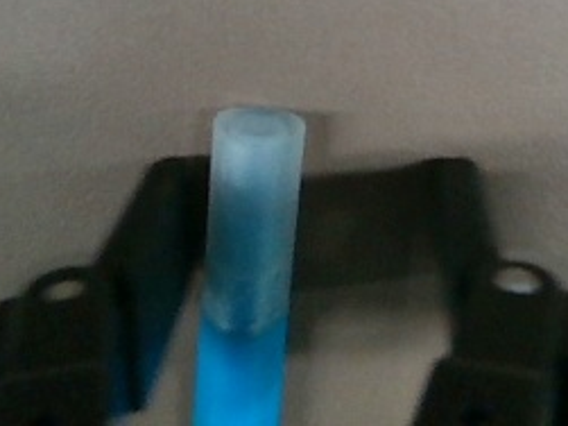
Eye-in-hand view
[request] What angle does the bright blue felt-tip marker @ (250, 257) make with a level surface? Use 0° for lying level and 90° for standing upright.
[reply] 1°
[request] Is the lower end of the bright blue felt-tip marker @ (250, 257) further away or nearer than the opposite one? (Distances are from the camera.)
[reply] Further away
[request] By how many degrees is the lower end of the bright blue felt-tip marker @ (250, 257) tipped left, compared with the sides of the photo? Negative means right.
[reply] 4
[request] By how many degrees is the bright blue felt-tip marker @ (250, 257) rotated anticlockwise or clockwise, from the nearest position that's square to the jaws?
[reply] 6° clockwise
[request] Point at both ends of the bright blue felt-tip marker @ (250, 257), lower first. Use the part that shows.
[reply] (238, 425) and (261, 109)
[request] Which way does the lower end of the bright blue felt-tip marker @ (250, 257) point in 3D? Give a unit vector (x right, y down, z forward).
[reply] [-0.06, 0.88, 0.47]
